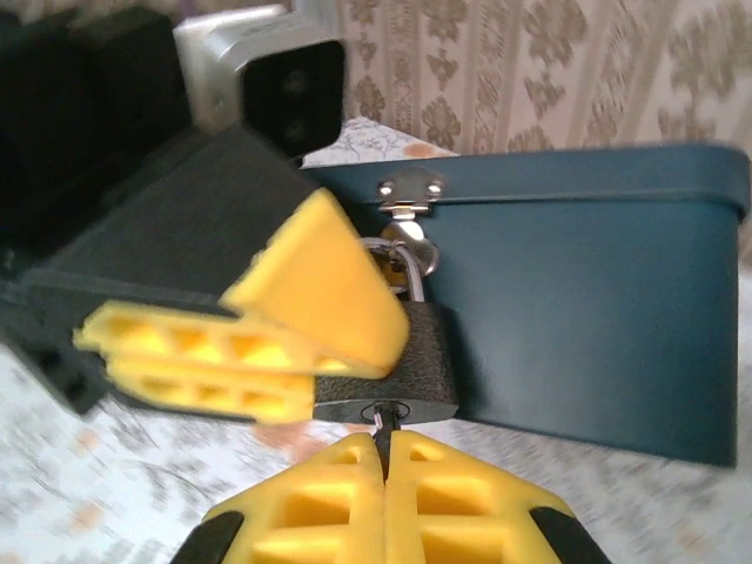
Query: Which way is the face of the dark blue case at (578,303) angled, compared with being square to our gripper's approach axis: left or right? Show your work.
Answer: Normal (right, down, forward): [-0.40, -0.22, -0.89]
Fingers: [0.00, -0.42, 0.91]
Result: Left
